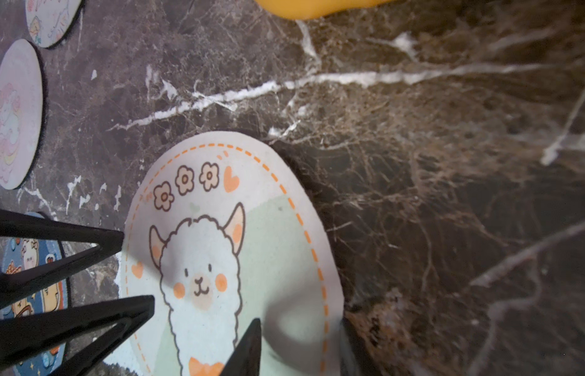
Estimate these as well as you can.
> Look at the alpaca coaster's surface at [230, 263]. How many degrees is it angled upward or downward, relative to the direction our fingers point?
Upward by 29°.
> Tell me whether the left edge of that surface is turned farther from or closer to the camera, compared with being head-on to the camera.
Farther from the camera.
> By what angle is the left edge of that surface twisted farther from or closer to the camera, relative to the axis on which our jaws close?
Farther from the camera by 24°.
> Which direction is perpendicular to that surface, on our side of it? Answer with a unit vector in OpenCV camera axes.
(-0.44, -0.04, -0.90)
